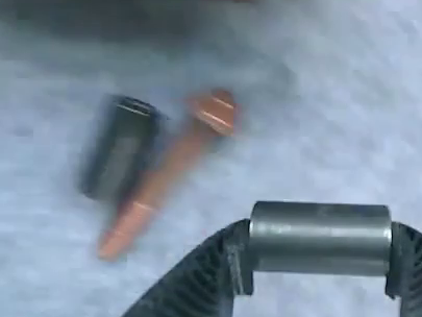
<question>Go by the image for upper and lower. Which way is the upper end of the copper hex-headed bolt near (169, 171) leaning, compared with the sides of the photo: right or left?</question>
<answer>right</answer>
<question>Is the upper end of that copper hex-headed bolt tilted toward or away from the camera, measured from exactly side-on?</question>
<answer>toward the camera</answer>
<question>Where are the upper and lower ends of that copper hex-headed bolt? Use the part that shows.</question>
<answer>(230, 93) and (101, 257)</answer>
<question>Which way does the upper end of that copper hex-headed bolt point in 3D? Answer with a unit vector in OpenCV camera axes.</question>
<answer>(0.57, -0.74, -0.37)</answer>
